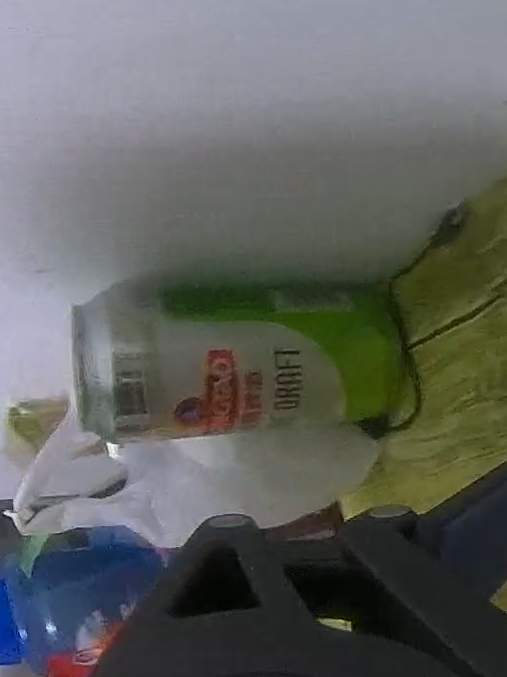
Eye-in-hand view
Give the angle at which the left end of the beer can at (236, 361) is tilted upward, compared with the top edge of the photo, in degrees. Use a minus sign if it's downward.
-1
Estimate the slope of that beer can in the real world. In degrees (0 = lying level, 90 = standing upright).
89°.
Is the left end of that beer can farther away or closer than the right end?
Closer.
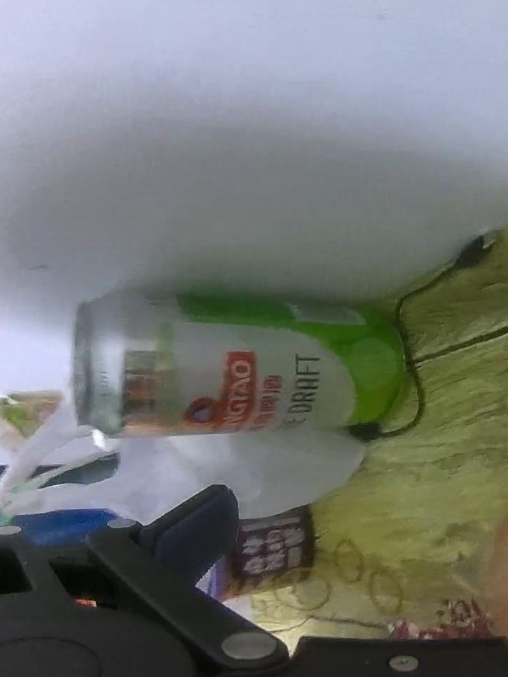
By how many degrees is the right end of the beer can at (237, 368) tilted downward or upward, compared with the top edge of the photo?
1° down.
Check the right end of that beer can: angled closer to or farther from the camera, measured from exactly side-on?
Farther.
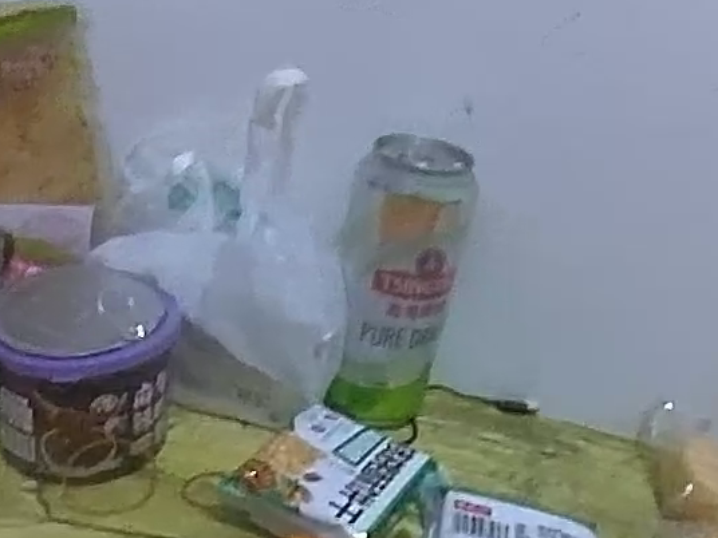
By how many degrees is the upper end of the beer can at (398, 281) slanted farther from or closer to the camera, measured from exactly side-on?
24° closer.
